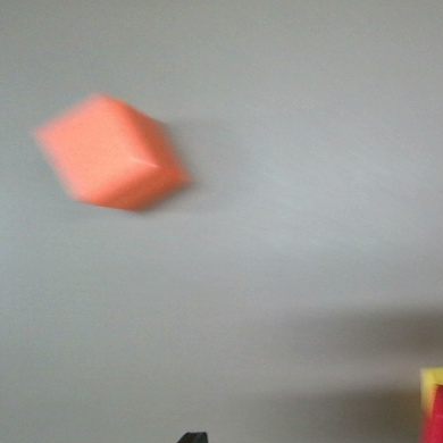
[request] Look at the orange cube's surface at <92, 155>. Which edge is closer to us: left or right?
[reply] Right.
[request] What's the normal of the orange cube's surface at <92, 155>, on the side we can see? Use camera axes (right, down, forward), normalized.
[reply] [-0.34, -0.04, -0.94]
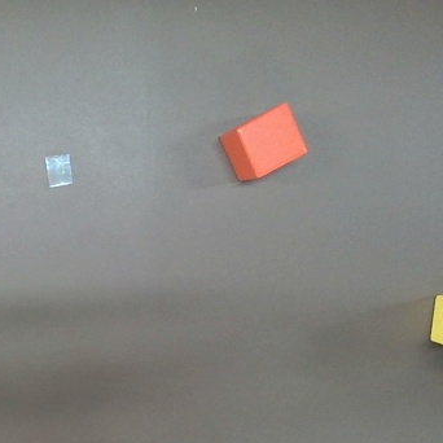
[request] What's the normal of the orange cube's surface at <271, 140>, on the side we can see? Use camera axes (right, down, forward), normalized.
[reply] [0.30, 0.05, -0.95]
